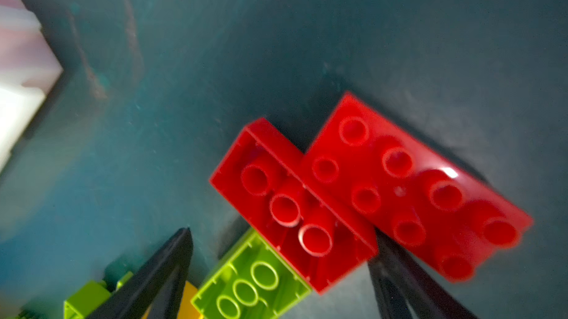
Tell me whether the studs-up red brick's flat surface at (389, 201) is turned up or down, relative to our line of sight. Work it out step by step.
Normal (right, down, forward): (-0.24, 0.34, -0.91)
Result: Down
